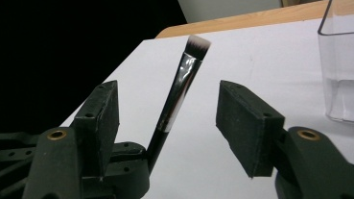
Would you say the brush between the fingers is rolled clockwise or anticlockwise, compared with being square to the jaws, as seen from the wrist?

clockwise

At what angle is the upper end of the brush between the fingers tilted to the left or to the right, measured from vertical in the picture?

right by 23 degrees

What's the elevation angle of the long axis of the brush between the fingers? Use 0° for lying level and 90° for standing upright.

42 degrees

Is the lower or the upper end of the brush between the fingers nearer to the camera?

upper

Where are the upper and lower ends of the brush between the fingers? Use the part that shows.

column 200, row 37 and column 144, row 171

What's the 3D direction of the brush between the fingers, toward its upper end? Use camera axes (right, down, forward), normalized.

[0.36, -0.84, -0.40]

